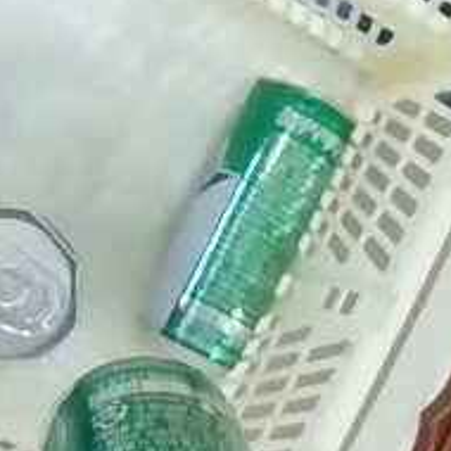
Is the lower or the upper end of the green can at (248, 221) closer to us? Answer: lower
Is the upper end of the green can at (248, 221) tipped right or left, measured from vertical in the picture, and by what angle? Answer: right by 24°
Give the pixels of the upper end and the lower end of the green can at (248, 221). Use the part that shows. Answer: (307, 91) and (189, 351)
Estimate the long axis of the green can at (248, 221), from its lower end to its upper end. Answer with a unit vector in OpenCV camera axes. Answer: [0.41, -0.90, 0.16]
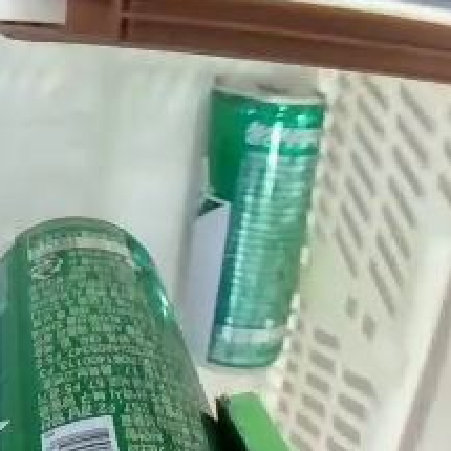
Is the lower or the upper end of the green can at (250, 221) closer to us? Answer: upper
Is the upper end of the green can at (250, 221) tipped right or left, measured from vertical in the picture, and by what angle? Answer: right by 9°
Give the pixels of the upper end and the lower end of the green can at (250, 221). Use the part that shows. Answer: (270, 74) and (226, 367)
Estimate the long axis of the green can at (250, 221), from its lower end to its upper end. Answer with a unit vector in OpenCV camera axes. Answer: [0.14, -0.95, -0.27]
